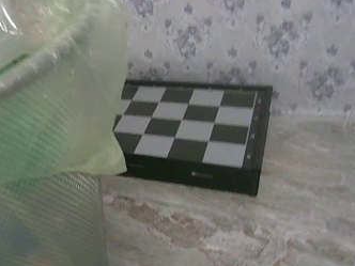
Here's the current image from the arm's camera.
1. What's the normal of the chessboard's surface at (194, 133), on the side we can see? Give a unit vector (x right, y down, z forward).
(-0.02, -0.81, -0.58)
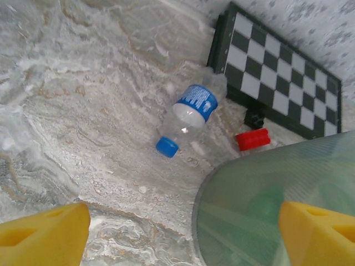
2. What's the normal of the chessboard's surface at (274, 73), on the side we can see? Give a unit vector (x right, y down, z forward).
(0.42, -0.19, -0.89)
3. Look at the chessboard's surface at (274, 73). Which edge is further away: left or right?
right
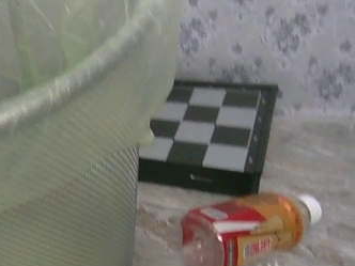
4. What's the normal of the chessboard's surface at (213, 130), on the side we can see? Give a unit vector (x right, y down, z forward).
(0.02, -0.81, -0.59)
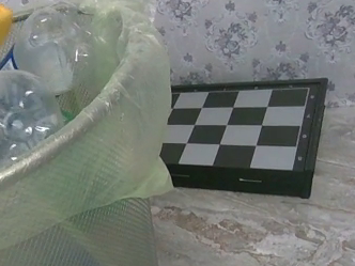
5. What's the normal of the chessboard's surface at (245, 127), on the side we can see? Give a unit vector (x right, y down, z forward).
(-0.13, -0.80, -0.59)
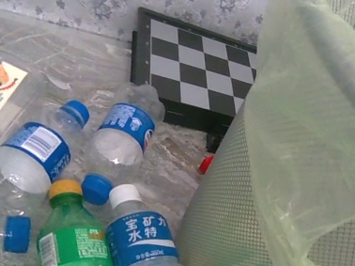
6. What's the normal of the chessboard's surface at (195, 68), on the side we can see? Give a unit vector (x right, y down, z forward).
(0.32, -0.66, -0.68)
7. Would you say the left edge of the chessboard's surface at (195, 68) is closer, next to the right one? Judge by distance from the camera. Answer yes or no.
yes
